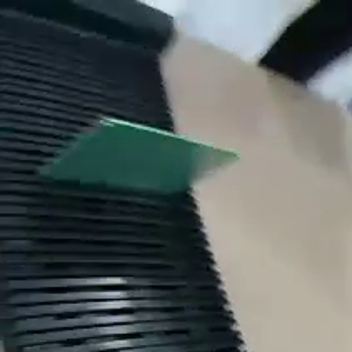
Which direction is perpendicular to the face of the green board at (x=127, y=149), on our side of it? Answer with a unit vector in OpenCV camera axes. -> [0.18, 0.91, -0.37]
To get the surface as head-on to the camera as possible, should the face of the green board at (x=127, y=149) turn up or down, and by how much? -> Turn it 64° up.
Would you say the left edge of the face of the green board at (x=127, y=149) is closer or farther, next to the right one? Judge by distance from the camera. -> Closer.
